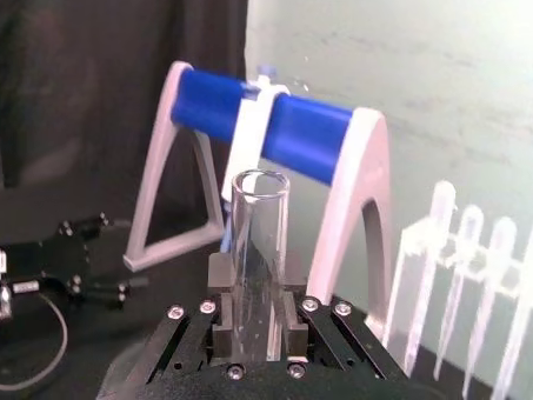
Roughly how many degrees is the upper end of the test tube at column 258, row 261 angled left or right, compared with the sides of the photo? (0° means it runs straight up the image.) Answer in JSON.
{"direction": "right", "degrees": 2}
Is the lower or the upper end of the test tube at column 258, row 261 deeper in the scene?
lower
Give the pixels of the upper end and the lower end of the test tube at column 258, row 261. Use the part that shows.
column 262, row 170 and column 254, row 363
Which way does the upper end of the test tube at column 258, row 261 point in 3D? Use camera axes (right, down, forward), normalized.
[0.05, -0.93, -0.37]
